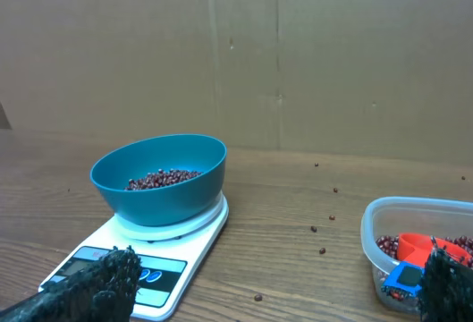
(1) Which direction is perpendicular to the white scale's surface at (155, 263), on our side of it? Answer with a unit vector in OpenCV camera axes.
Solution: [-0.12, -0.86, -0.50]
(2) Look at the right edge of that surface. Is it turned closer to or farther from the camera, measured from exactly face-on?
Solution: closer
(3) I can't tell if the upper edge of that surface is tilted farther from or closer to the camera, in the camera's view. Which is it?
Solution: farther
